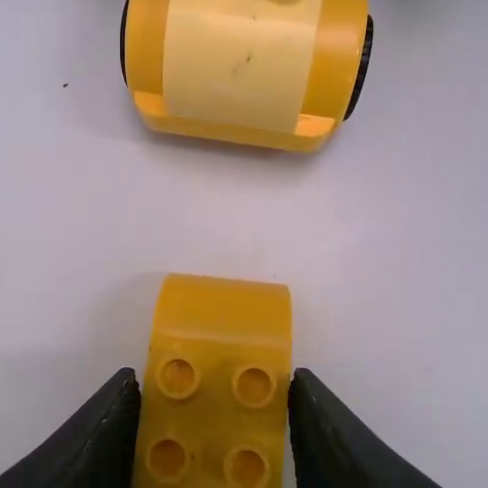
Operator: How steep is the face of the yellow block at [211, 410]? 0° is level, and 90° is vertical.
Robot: 3°.
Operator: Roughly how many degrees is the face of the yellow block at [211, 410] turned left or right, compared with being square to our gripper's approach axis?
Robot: 1° left.
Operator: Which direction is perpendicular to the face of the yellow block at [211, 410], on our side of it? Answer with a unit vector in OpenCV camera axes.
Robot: x=0.06, y=-0.23, z=-0.97
